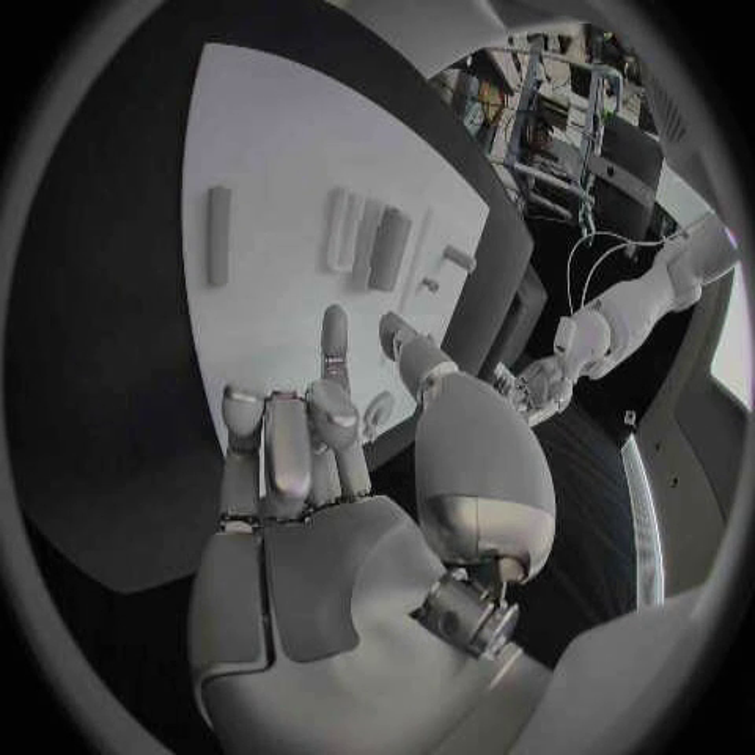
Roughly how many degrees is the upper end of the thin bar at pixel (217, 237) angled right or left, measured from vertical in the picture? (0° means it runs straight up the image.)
Right by 2 degrees.
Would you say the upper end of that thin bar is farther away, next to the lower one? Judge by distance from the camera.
No.
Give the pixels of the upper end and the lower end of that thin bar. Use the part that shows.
(220, 186) and (217, 287)
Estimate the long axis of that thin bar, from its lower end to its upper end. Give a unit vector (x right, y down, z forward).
[0.28, -0.79, -0.54]
